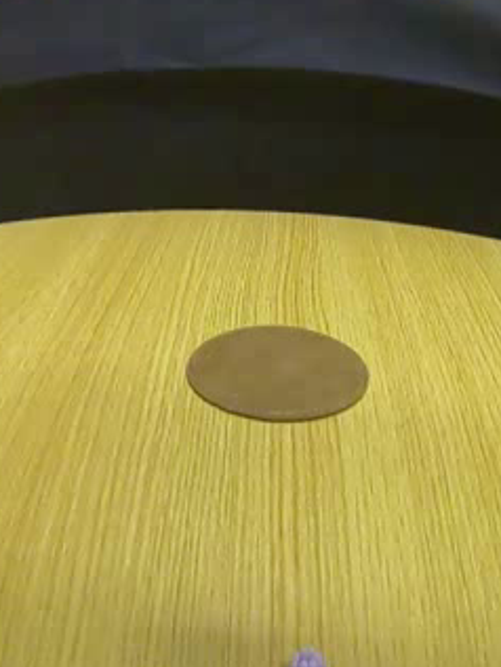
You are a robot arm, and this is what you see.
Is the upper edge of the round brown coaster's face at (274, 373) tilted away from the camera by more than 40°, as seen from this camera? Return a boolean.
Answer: true
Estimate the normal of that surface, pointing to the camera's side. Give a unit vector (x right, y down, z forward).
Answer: (0.04, -0.86, -0.51)
